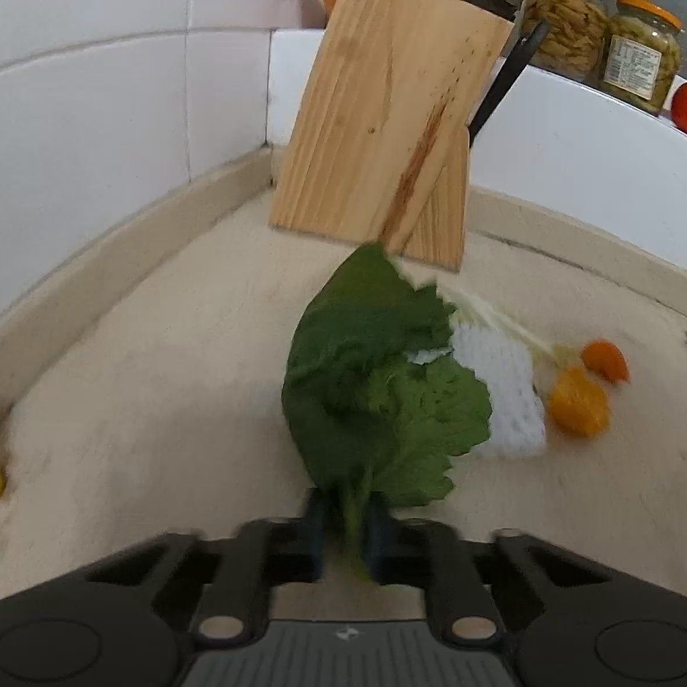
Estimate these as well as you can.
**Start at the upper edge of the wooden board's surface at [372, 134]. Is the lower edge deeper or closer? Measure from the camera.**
deeper

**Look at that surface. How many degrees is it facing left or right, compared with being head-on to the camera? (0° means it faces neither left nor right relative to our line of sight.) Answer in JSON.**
{"direction": "left", "degrees": 14}

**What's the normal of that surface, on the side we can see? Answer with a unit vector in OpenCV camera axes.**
x=-0.29, y=0.60, z=-0.74

